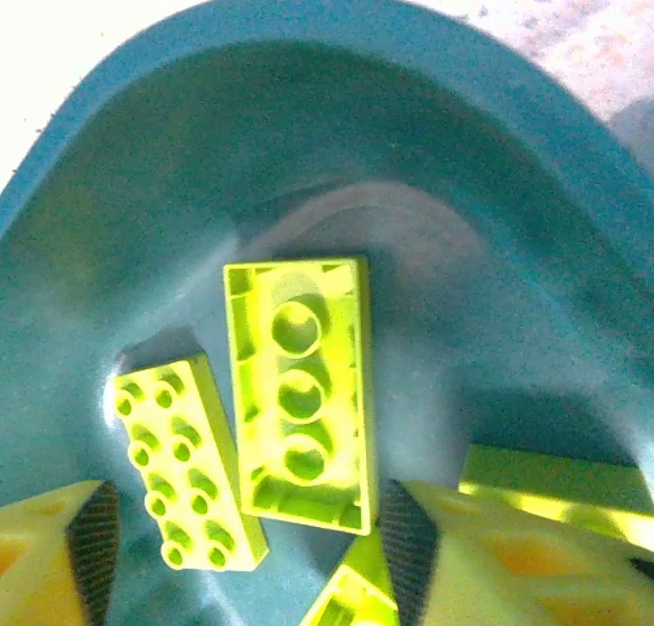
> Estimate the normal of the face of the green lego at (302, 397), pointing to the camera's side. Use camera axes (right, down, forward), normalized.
[-0.33, 0.19, -0.92]
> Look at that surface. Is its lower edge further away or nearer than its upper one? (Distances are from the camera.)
further away
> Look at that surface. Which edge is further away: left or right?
left
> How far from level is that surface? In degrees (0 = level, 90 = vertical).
2°
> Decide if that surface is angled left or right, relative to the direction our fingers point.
left
